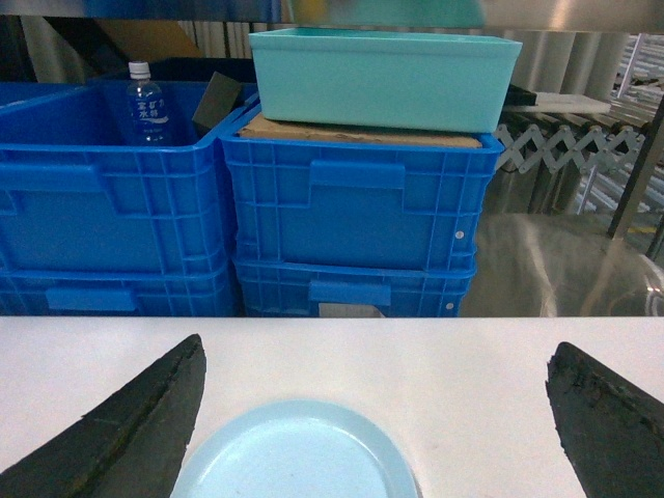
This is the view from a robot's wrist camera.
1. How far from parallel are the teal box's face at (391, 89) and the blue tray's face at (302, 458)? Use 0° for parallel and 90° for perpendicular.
85 deg
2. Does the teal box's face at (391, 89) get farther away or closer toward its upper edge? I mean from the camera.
closer
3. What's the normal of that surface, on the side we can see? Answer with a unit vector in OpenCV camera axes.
x=-0.15, y=0.53, z=-0.84
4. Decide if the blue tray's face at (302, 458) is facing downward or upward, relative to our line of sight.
upward
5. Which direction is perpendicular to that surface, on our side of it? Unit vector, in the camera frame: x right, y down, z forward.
x=0.02, y=-0.89, z=-0.46
